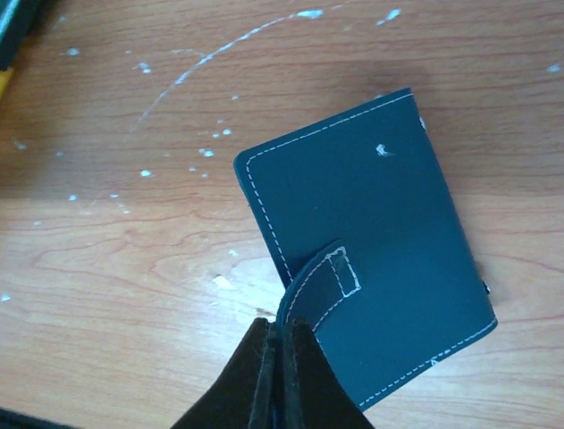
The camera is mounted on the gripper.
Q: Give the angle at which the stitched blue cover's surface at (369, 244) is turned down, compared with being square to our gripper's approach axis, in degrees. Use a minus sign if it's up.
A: -28
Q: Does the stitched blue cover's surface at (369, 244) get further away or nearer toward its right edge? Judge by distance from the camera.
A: further away
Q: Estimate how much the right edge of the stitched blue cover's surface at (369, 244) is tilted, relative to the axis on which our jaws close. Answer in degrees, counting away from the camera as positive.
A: 18
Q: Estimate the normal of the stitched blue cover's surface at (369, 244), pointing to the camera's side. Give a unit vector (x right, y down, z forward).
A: x=0.30, y=-0.01, z=-0.95
